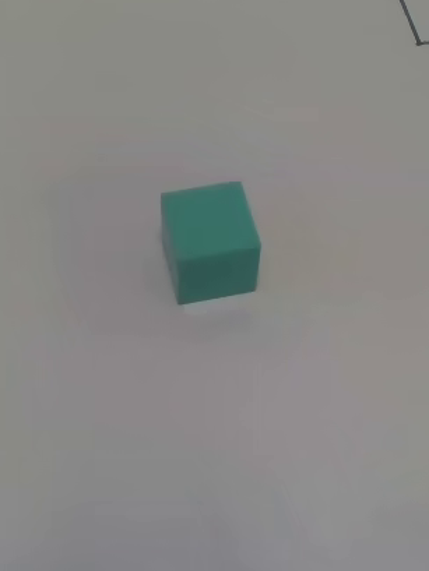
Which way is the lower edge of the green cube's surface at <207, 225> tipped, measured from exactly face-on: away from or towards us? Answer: Towards us
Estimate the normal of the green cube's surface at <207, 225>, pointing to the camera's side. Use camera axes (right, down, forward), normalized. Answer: [0.02, -0.52, -0.85]
